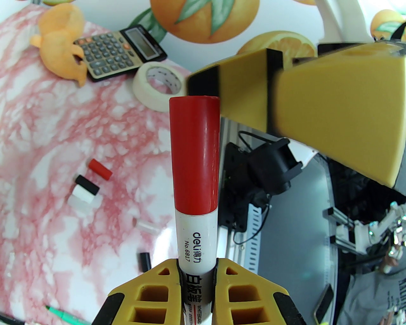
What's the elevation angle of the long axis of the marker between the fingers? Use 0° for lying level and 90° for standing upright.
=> 33°
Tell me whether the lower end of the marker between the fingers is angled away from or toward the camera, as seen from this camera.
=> Away
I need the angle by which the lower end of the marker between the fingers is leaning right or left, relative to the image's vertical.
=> 1° right
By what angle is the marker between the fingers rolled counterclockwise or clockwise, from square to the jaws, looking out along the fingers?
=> 2° counterclockwise
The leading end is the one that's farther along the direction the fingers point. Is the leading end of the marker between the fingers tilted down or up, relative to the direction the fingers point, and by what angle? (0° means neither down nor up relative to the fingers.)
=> 75° up
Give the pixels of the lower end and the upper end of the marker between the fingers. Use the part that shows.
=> (199, 324) and (194, 96)
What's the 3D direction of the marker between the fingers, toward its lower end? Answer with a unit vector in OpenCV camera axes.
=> (0.01, 0.98, 0.21)
